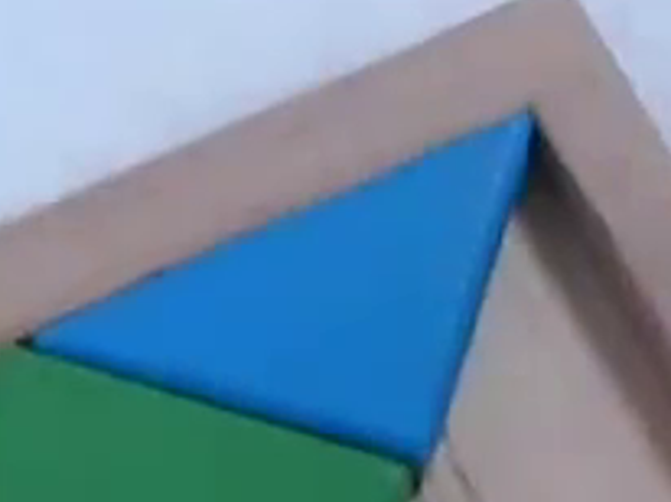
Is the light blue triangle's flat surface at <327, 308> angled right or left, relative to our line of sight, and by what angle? 5° left.
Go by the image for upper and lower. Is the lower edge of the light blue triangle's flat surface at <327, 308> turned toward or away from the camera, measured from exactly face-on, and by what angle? 23° toward.
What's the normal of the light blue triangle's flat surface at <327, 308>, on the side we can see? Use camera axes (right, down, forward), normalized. [-0.08, -0.42, -0.90]
